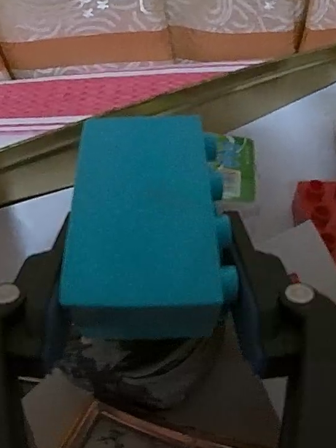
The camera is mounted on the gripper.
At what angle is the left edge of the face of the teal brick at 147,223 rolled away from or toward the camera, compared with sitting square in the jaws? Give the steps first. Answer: Normal (right, down, forward): (0.01, -0.44, -0.90)
Line between the fingertips: (1.00, 0.00, 0.06)
Result: Away by 3°
